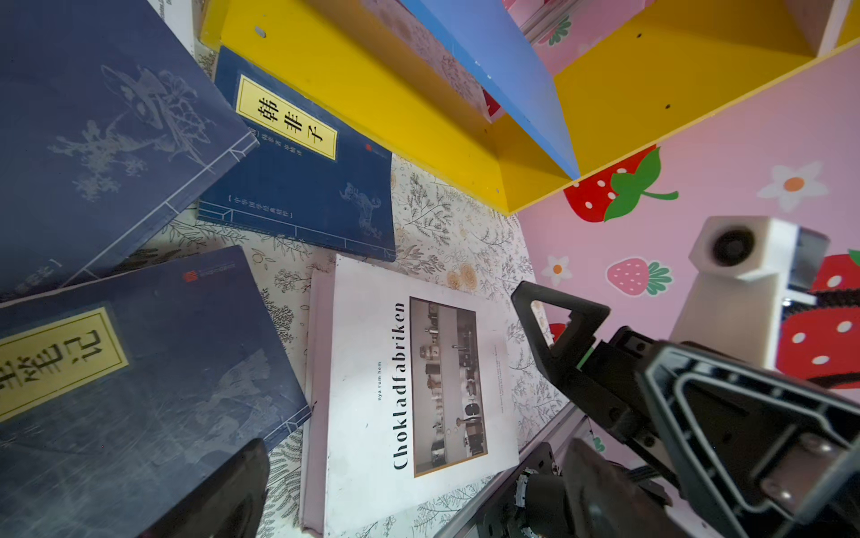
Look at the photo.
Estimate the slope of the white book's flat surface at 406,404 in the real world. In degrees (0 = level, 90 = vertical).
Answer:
3°.
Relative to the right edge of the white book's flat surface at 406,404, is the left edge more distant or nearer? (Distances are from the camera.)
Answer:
Nearer.
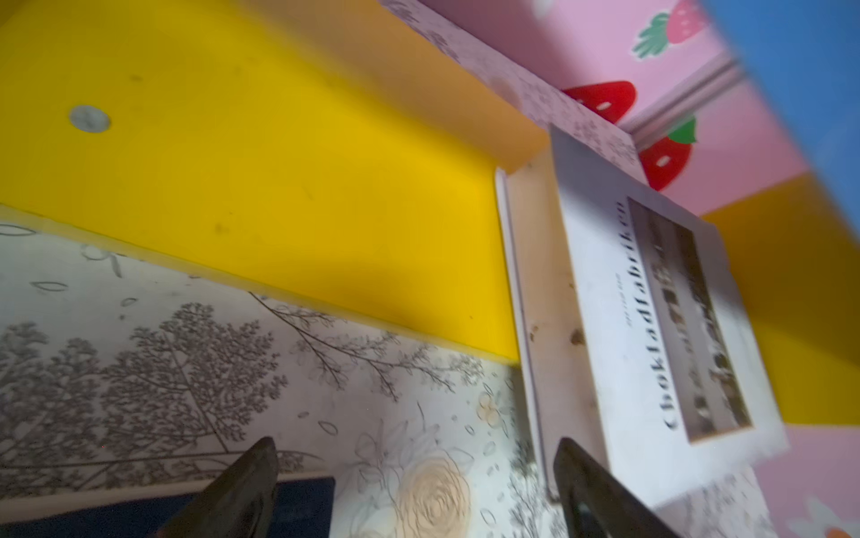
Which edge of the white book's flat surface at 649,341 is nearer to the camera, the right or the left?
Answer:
The left edge.
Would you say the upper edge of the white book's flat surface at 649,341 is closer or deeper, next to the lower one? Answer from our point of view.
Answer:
Deeper.
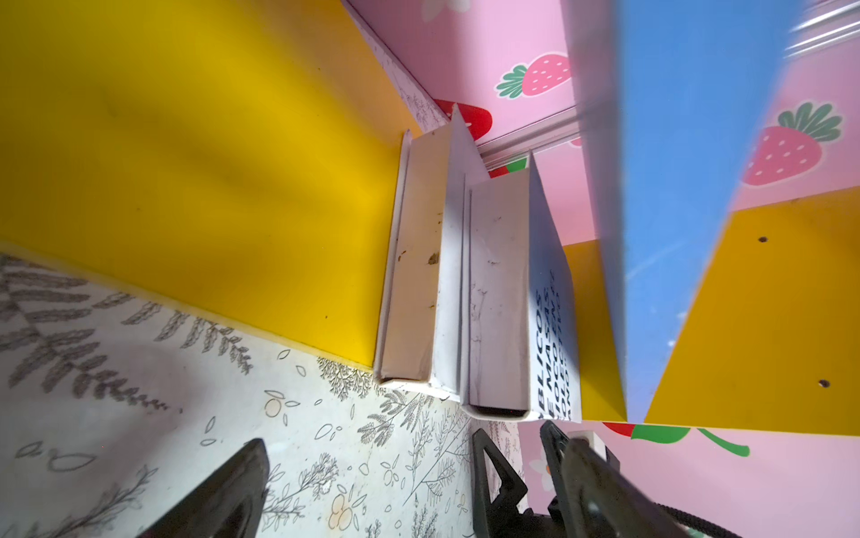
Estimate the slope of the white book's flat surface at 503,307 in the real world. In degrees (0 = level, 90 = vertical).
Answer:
87°.
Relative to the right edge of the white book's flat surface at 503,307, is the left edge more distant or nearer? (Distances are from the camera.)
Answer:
More distant.
